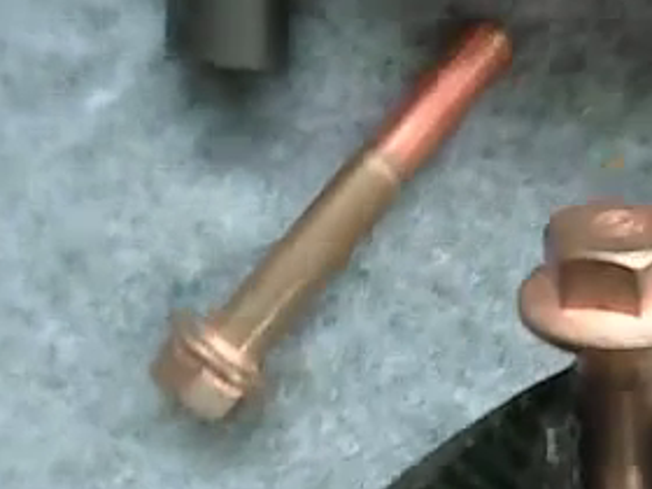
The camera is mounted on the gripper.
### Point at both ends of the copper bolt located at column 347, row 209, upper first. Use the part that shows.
column 500, row 30 and column 180, row 404

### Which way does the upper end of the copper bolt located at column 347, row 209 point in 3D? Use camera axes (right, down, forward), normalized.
[0.63, -0.78, -0.04]

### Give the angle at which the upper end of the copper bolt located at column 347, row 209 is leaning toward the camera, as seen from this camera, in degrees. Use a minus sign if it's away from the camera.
0

